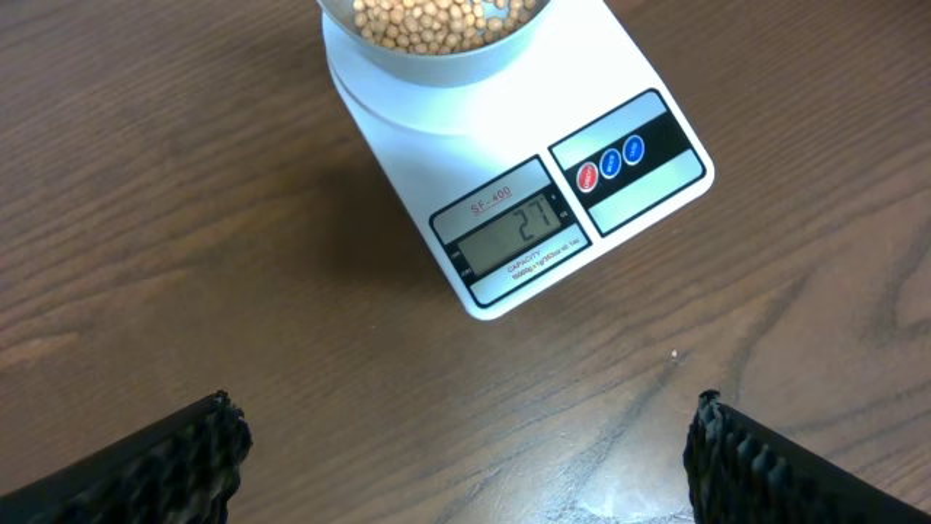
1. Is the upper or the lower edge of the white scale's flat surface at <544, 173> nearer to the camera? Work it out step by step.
Normal (right, down, forward): x=0.00, y=-0.08, z=-1.00
Result: The lower edge.
